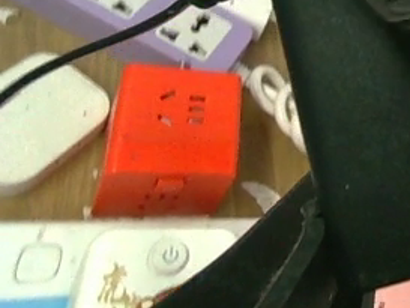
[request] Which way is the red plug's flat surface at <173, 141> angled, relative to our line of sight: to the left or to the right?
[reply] Right.
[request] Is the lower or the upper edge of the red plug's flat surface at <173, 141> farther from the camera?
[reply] Upper.
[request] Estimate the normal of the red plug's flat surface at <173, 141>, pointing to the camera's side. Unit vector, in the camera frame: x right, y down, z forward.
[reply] [0.20, -0.40, -0.89]
